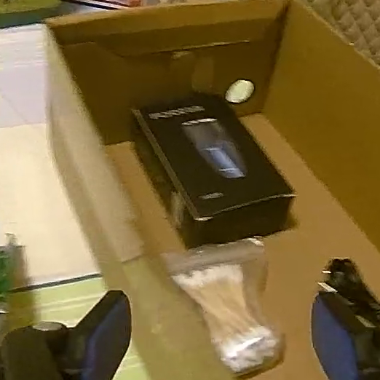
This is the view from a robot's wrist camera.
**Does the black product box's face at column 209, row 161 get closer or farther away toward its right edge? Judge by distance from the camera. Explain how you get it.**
Normal (right, down, forward): (0.11, -0.69, -0.71)
Result: farther away

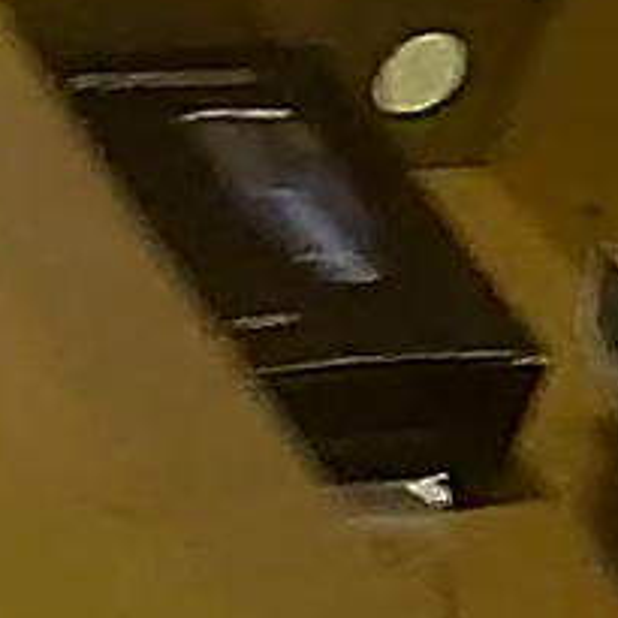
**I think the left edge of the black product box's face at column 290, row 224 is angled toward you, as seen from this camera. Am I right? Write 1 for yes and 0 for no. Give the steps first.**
Normal (right, down, forward): (0.24, -0.80, -0.56)
Result: 1

